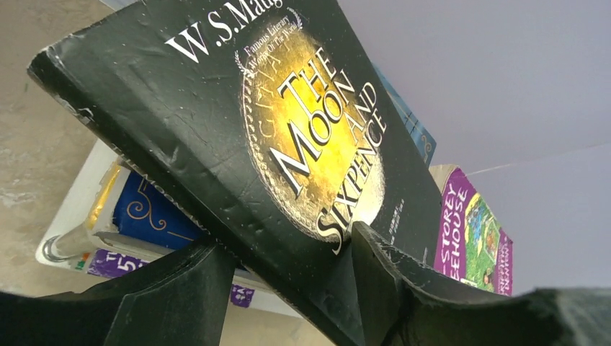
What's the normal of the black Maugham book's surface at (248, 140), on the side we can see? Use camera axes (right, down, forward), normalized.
x=0.72, y=-0.19, z=-0.67
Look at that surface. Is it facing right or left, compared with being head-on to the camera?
right
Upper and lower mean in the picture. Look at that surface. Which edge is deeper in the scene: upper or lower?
the upper edge
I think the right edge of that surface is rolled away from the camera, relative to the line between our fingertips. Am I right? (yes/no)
yes
